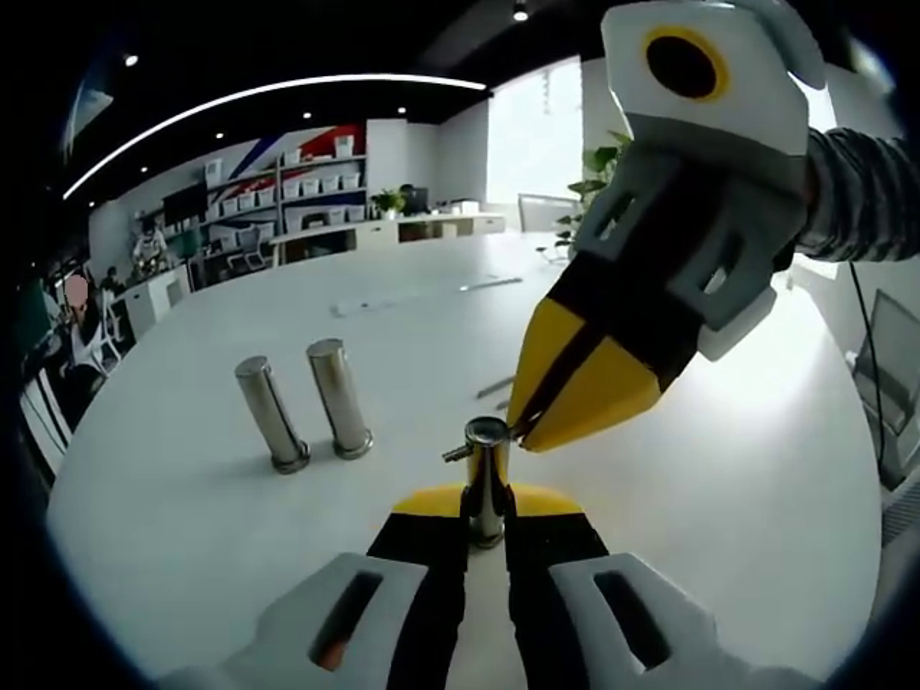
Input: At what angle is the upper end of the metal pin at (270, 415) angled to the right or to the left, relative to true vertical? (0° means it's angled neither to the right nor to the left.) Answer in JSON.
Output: {"direction": "none", "degrees": 0}
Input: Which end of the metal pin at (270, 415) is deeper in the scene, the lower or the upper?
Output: Lower.
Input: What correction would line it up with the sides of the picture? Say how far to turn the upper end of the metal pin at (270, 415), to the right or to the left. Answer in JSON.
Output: {"turn": "right", "degrees": 23}
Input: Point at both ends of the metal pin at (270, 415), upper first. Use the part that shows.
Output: (249, 358) and (296, 470)
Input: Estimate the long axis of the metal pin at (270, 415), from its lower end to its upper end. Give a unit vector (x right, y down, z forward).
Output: [-0.02, -0.90, -0.43]
